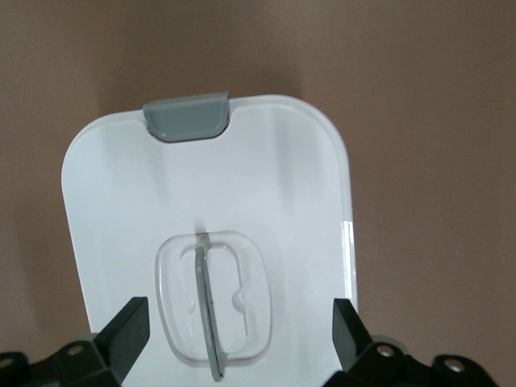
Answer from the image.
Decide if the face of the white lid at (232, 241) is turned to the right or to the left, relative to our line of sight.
to the left

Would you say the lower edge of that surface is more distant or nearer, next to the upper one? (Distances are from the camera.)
more distant

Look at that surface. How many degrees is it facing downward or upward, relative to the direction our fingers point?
downward by 6 deg

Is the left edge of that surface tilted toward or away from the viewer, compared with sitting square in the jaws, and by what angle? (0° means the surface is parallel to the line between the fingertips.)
away from the viewer by 4 deg

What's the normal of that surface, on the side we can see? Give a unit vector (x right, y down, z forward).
(-0.07, 0.19, -0.98)

